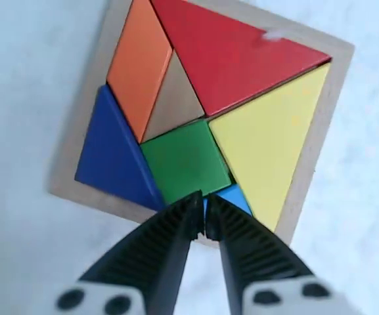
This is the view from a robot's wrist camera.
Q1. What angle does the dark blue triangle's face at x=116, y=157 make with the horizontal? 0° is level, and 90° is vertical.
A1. 5 degrees

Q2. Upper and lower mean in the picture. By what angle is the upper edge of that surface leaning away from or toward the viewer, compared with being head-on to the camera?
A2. toward by 7 degrees

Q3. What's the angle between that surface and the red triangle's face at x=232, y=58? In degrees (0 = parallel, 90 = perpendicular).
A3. 5 degrees

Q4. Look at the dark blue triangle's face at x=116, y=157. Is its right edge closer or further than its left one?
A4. closer

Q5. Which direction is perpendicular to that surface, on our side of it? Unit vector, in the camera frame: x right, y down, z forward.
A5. x=-0.10, y=0.11, z=-0.99

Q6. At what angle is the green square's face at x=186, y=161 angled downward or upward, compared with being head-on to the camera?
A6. down by 5 degrees

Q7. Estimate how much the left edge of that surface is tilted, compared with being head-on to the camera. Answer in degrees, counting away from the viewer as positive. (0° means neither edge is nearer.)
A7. 3

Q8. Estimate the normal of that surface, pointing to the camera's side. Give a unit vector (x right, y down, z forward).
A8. x=-0.04, y=0.08, z=-1.00

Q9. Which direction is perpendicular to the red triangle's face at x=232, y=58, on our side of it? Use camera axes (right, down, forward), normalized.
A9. x=-0.02, y=0.07, z=-1.00

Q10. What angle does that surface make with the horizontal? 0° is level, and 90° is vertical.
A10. 0 degrees

